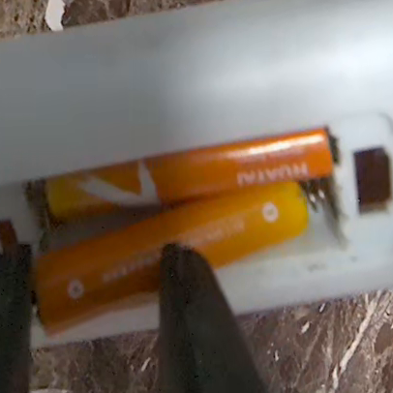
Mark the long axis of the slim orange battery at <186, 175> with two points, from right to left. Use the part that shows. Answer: <332, 149> and <45, 201>
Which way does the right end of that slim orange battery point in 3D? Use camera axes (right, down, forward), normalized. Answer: (0.98, -0.18, -0.02)
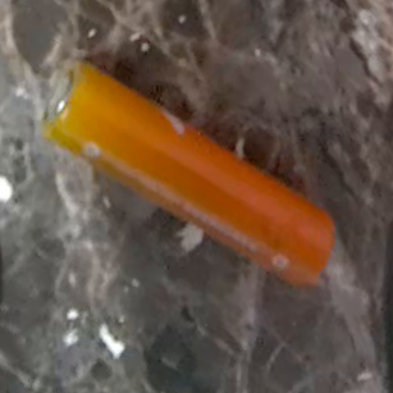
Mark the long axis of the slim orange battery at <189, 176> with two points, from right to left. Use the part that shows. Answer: <327, 262> and <60, 96>
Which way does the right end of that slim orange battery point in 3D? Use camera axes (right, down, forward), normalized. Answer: (0.80, 0.42, 0.42)
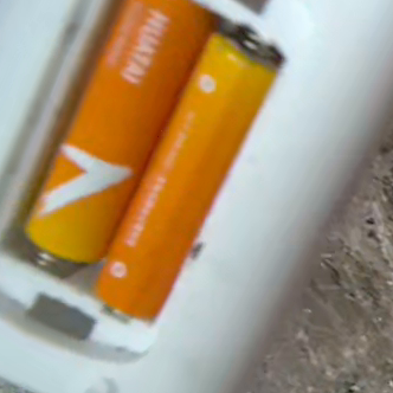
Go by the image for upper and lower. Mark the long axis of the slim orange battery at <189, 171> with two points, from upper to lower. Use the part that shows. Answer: <254, 35> and <122, 314>
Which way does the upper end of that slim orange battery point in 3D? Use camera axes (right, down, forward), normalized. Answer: (0.37, -0.84, -0.40)
